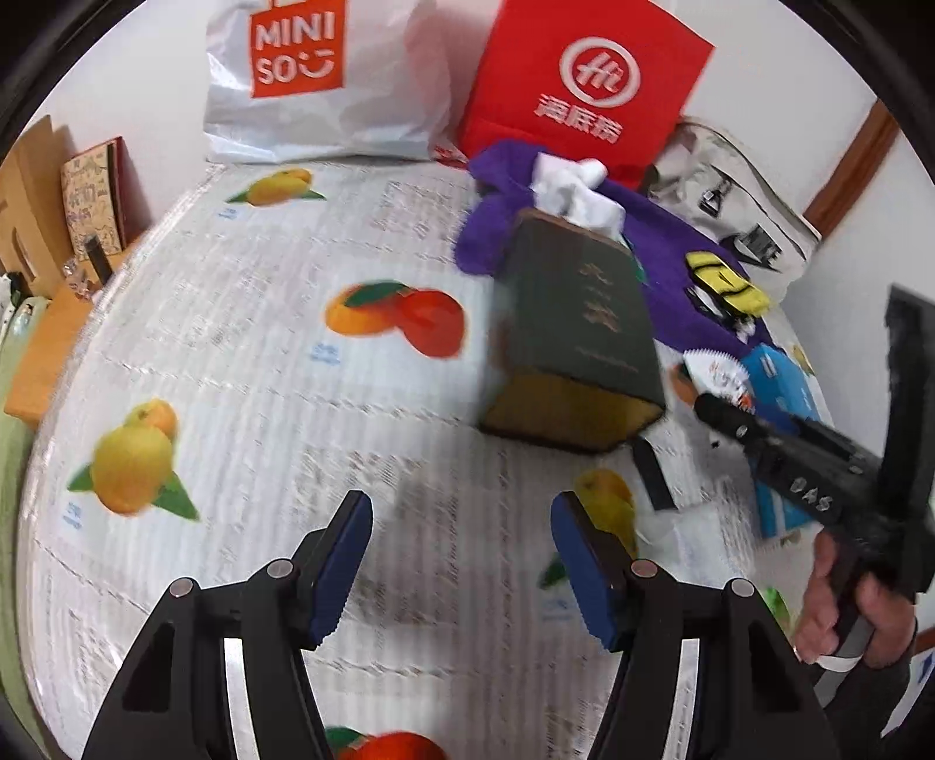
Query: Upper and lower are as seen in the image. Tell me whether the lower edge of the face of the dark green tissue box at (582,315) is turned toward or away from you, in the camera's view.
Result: toward
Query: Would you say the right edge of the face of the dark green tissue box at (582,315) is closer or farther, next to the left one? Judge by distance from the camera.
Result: farther
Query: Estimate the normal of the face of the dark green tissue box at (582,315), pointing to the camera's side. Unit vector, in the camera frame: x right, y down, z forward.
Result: (0.24, -0.50, -0.83)
